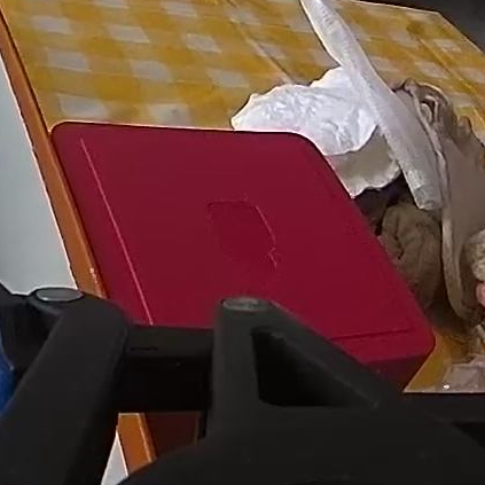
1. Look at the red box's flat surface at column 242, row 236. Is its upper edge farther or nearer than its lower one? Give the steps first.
Normal (right, down, forward): [0.37, -0.73, -0.58]
Result: farther
